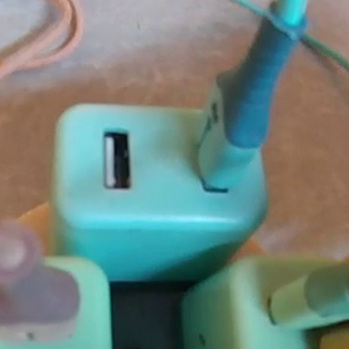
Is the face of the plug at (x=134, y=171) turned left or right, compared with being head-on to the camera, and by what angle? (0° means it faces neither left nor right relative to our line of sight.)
7 deg right

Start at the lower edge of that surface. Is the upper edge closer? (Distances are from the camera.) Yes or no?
no

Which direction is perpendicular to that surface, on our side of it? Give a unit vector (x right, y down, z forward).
[0.17, -0.46, -0.87]

